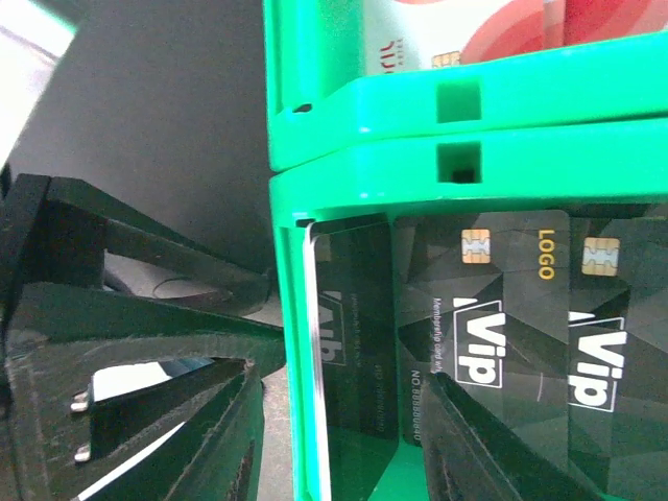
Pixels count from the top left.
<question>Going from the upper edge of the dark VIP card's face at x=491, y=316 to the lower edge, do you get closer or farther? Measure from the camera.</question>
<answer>farther</answer>
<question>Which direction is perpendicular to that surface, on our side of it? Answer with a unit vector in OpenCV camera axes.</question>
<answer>(-0.46, 0.15, -0.88)</answer>
